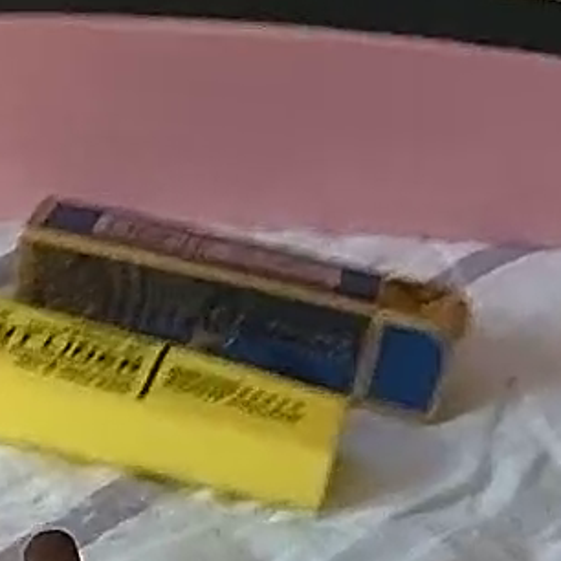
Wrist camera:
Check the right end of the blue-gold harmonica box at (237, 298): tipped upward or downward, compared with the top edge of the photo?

downward

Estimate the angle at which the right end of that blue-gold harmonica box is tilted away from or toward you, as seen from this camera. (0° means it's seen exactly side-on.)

4° toward me

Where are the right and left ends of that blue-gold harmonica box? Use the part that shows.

(457, 361) and (16, 241)

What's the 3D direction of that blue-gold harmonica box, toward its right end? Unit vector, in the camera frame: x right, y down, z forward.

[0.97, 0.26, -0.03]

